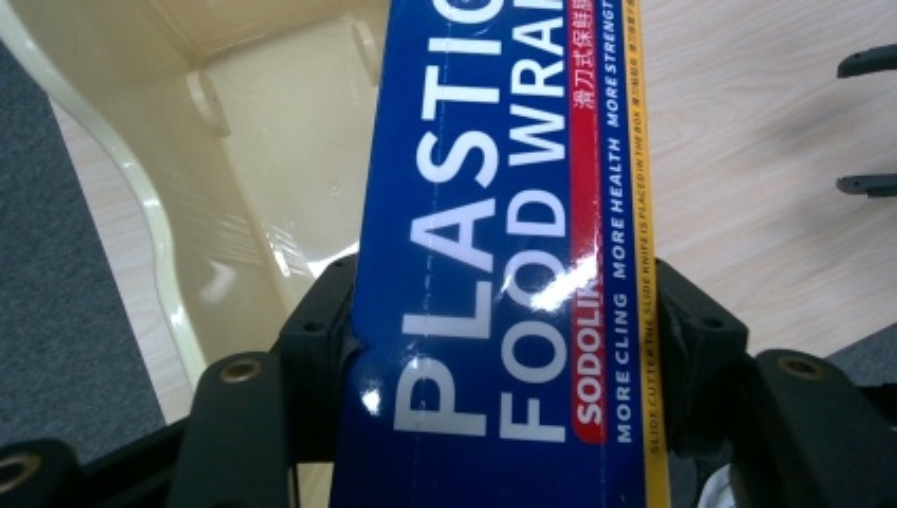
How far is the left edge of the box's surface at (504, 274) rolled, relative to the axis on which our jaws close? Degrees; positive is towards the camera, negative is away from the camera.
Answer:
0
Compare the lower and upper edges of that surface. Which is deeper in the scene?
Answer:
upper
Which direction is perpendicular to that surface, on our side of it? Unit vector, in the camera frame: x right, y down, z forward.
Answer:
x=-0.01, y=-0.27, z=-0.96
